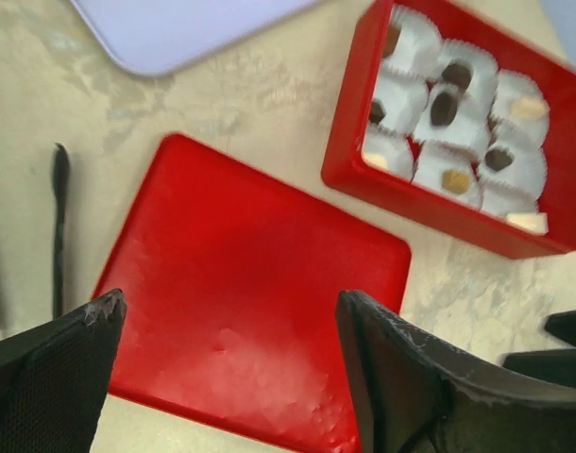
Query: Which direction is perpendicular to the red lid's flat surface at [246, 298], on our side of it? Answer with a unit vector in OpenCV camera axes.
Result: x=0.37, y=-0.17, z=-0.91
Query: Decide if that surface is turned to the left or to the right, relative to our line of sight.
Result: to the right
